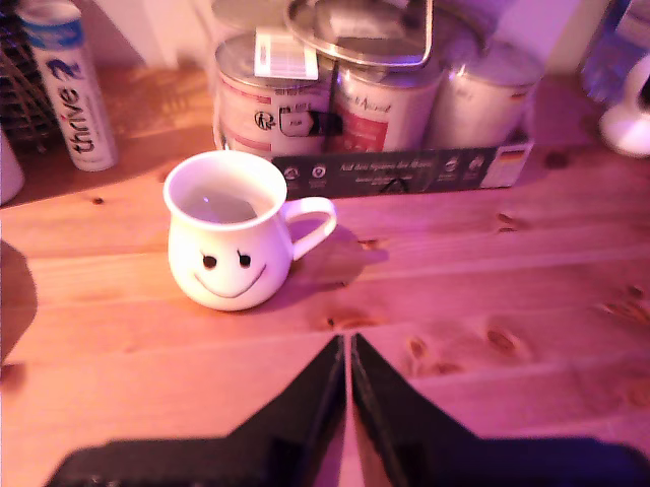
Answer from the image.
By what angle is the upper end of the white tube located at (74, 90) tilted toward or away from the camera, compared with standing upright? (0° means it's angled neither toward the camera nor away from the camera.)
toward the camera by 3°
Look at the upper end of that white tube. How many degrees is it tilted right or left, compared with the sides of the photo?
left by 17°
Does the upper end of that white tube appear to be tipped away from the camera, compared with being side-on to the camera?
no
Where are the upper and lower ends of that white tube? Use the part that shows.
(47, 0) and (99, 170)
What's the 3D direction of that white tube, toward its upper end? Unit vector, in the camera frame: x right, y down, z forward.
[0.12, -0.65, -0.75]
